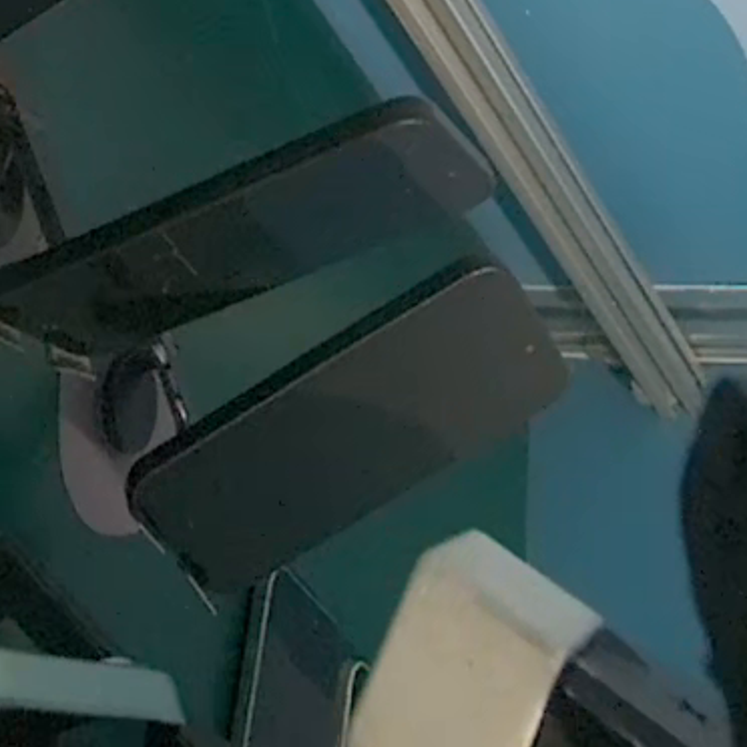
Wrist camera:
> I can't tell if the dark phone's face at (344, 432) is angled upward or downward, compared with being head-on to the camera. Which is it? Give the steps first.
Normal (right, down, forward): [0.31, 0.68, -0.67]
Result: downward
